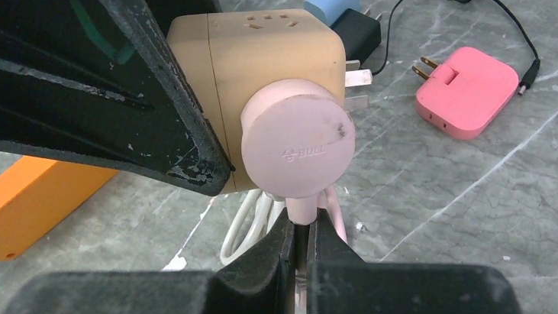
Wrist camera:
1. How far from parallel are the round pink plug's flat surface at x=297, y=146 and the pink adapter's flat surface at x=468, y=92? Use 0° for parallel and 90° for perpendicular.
52 deg
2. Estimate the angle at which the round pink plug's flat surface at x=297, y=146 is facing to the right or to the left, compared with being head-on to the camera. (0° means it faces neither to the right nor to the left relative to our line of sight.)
Right by 8 deg
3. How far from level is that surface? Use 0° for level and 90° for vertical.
52 deg
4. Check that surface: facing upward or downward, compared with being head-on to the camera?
Down
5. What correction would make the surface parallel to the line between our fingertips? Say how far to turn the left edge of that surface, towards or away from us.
Turn it away from us by 12 deg
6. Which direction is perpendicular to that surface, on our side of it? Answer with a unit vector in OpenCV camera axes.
x=0.08, y=0.38, z=-0.92
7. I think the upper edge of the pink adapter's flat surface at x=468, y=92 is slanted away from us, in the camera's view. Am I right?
Yep
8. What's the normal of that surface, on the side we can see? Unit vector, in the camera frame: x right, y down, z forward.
x=-0.33, y=-0.39, z=-0.86
